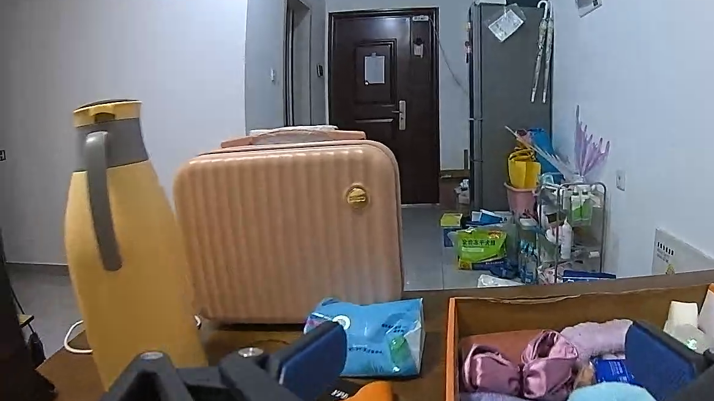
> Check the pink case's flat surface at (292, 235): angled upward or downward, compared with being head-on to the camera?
Down.
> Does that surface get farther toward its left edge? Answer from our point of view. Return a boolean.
True
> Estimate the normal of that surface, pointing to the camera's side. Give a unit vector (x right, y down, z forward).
x=-0.11, y=0.18, z=-0.98
